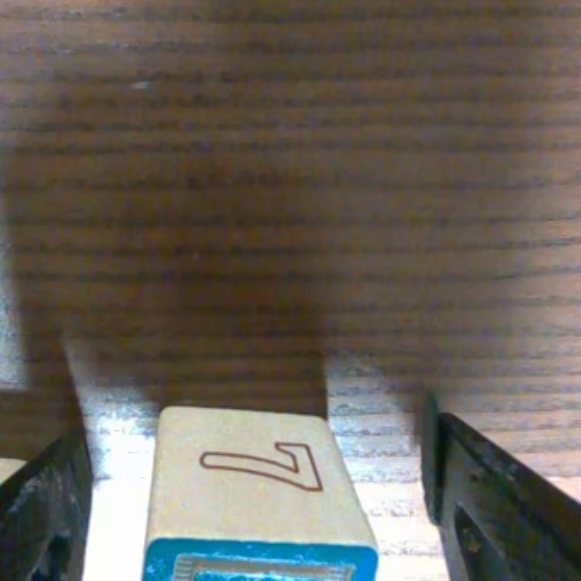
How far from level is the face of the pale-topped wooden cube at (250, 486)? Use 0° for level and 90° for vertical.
86°

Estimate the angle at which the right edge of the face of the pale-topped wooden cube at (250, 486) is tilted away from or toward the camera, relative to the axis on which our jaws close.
away by 6°

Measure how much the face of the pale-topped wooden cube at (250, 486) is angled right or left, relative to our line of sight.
right by 10°

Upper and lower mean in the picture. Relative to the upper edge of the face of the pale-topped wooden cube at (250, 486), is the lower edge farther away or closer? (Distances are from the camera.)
closer

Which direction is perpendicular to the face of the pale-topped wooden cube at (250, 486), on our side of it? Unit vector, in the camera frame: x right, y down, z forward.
x=0.13, y=-0.92, z=-0.37

